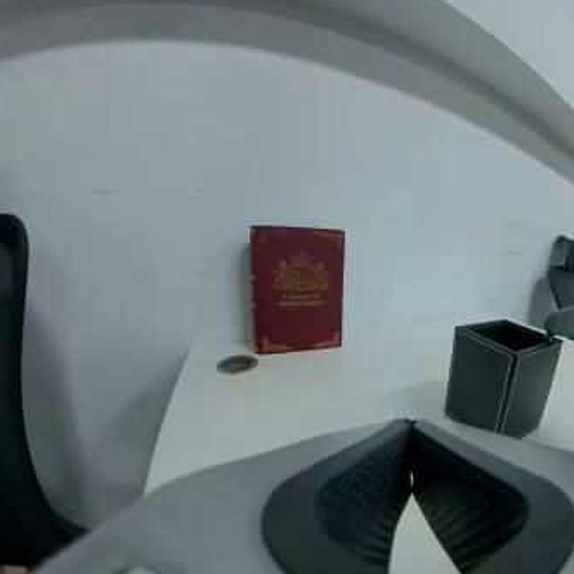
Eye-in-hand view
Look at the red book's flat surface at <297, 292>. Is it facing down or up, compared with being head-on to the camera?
Down.
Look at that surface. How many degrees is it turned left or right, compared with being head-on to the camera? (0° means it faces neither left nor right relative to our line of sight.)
5 degrees right.
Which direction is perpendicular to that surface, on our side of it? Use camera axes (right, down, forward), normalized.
[0.05, 0.15, -0.99]
